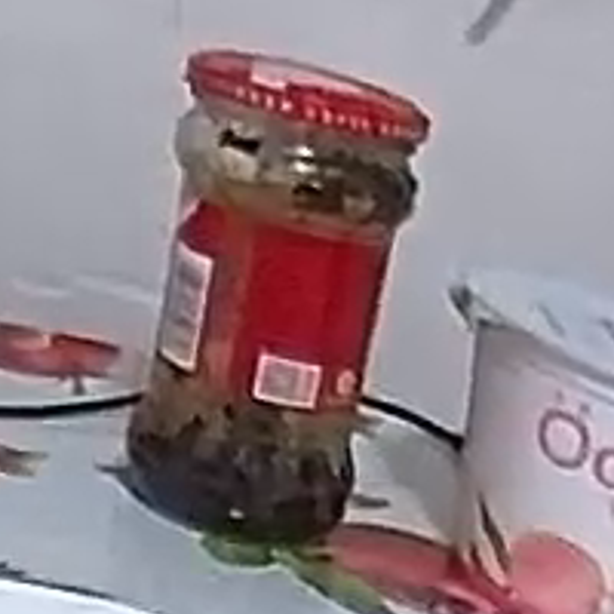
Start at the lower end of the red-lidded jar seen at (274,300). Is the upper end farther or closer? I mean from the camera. Closer.
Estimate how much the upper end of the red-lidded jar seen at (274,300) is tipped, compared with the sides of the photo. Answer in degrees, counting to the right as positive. 11
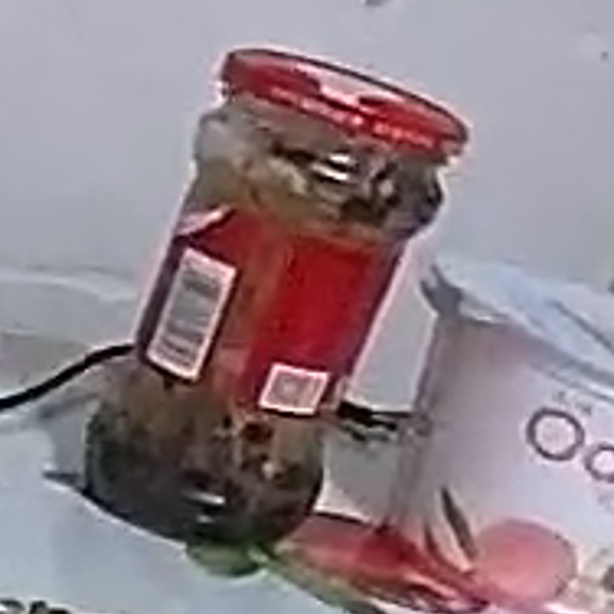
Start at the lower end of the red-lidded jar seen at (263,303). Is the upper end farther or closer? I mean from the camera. Closer.
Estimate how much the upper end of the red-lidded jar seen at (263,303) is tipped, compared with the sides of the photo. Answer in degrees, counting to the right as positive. 20
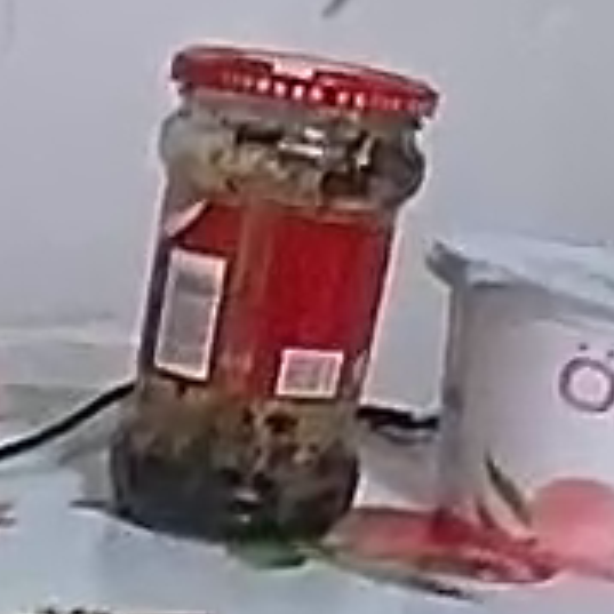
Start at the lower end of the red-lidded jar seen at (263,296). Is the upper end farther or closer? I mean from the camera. Closer.
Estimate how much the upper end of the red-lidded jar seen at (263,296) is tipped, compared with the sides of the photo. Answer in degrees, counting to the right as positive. 10
